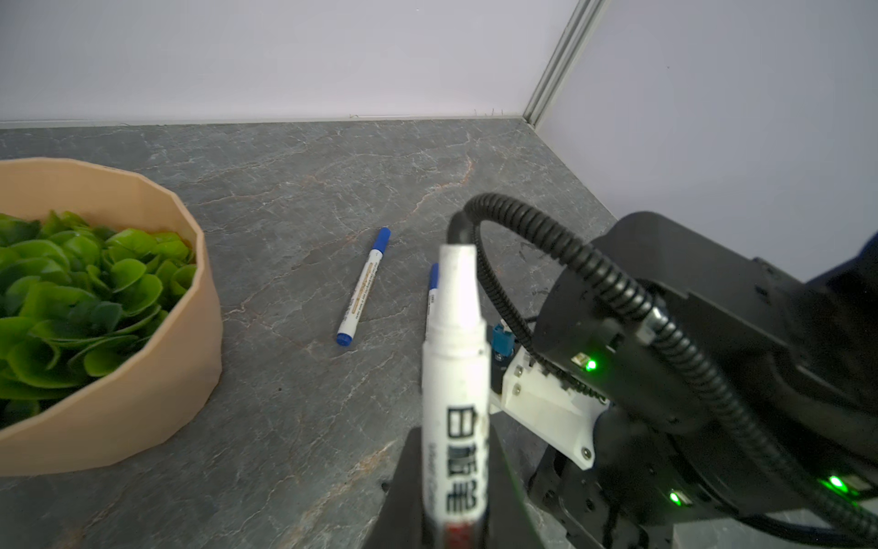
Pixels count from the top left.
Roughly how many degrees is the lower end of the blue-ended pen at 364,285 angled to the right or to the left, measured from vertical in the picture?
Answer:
21° left
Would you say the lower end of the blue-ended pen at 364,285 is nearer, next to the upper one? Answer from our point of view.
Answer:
Yep
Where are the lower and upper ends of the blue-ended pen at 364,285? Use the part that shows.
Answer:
341,345 and 386,227
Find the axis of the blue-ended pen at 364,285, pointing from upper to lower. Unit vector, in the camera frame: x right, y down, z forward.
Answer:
[-0.16, 0.75, -0.64]
